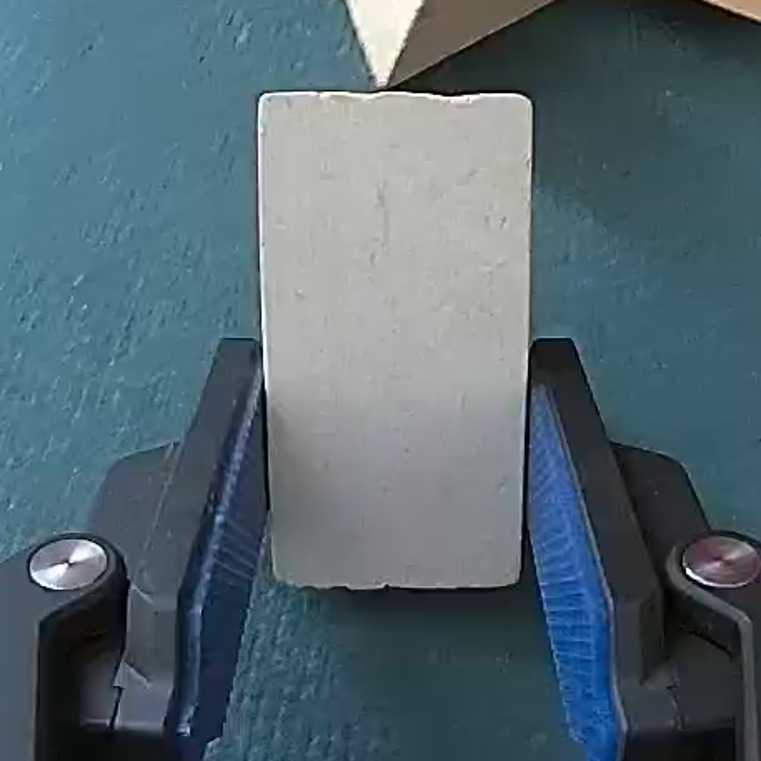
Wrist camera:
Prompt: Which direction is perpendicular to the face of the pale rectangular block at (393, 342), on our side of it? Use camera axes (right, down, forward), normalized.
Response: x=-0.03, y=0.30, z=-0.95

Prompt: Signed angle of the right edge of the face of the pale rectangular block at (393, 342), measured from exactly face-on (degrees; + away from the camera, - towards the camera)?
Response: -1

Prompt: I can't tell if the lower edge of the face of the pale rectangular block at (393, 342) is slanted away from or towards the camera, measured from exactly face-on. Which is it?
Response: Away from the camera

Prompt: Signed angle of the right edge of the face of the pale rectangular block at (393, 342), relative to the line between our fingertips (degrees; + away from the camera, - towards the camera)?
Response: -1

